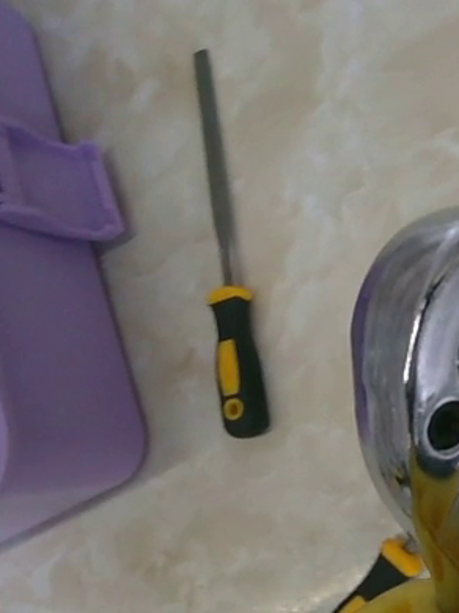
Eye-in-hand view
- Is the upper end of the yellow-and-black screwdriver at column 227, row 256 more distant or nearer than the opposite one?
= More distant.
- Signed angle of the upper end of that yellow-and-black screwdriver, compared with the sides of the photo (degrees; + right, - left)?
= -7
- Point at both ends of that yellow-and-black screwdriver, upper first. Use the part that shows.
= column 202, row 50 and column 249, row 437
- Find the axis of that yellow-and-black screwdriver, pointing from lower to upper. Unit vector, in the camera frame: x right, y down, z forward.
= x=-0.09, y=-0.90, z=0.42
